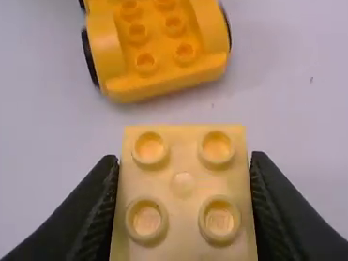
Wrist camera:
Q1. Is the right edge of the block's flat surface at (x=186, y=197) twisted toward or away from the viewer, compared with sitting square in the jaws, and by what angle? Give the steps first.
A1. Normal (right, down, forward): x=-0.04, y=-0.37, z=-0.93
Line between the fingertips: x=1.00, y=0.00, z=-0.04
Result: 0°

